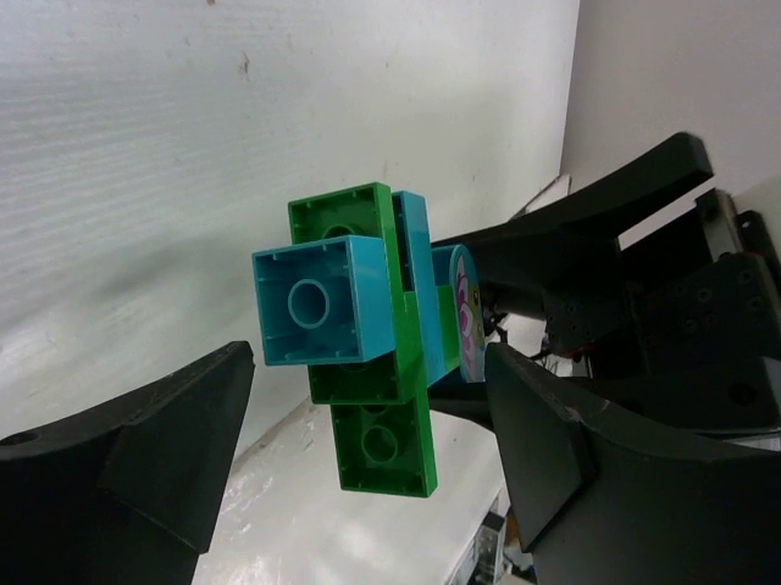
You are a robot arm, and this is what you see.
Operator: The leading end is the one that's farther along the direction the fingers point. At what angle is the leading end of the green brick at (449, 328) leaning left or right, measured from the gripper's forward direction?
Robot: Left by 6°
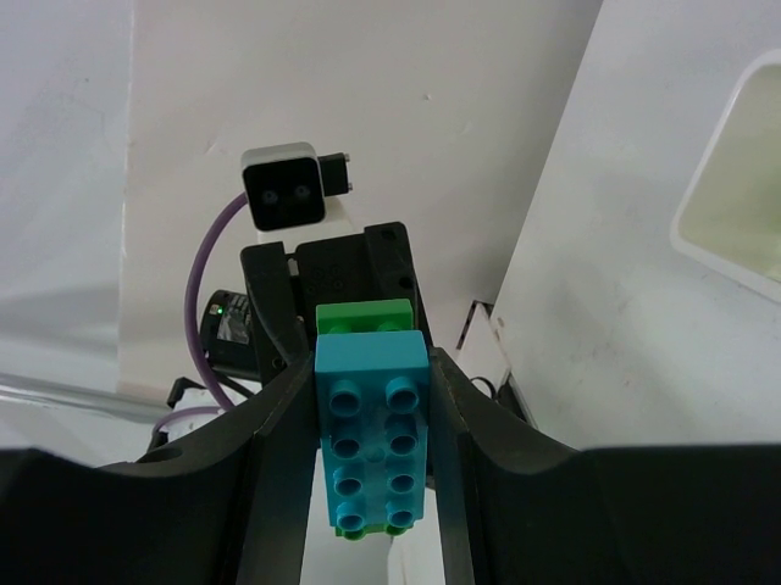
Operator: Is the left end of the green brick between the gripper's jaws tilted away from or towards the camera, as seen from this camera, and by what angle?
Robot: Away from the camera by 4°
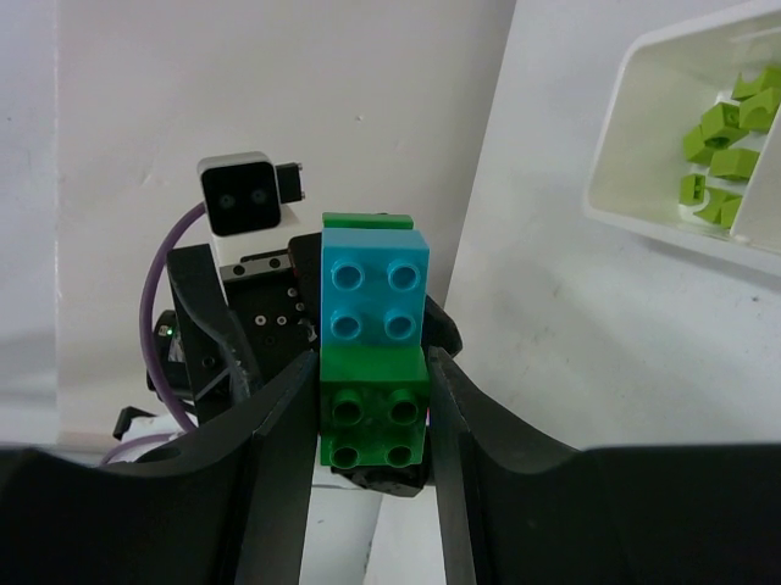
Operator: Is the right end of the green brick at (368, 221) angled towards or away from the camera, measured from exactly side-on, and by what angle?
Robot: 0°
